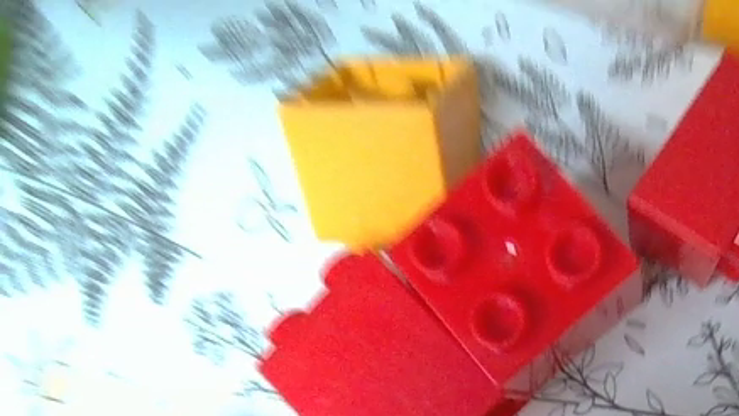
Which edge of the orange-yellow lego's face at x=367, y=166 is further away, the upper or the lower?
Lower.
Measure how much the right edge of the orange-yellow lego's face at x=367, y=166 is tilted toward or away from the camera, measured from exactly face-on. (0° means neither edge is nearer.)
24° toward.
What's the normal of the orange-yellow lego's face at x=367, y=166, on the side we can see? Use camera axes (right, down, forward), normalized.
[-0.38, 0.41, -0.83]
